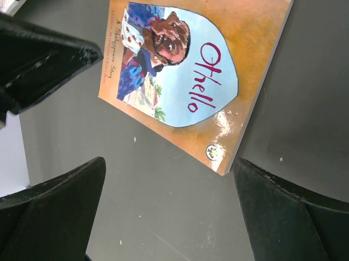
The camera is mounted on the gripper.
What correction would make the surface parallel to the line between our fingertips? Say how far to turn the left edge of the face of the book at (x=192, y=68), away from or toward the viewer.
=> Turn it toward the viewer by 43°
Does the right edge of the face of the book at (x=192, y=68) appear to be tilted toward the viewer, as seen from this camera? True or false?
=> True
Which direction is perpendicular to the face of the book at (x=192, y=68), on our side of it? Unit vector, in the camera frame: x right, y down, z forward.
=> x=-0.67, y=0.15, z=-0.72
